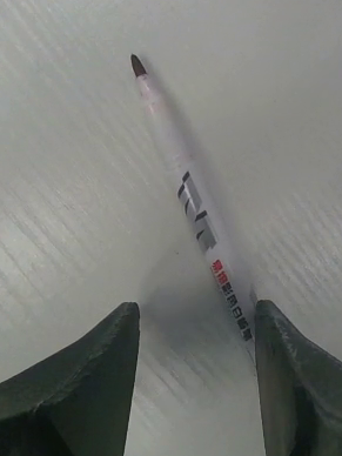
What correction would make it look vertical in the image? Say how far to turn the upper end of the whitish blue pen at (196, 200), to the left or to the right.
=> Turn it 24° right
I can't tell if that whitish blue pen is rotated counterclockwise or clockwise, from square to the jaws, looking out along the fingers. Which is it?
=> CCW
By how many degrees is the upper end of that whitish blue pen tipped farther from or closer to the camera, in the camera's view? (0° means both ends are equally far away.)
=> 6° closer
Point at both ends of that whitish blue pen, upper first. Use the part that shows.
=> (133, 55) and (257, 338)
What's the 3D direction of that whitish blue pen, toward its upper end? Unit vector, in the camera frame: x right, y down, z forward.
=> x=-0.41, y=-0.90, z=-0.12
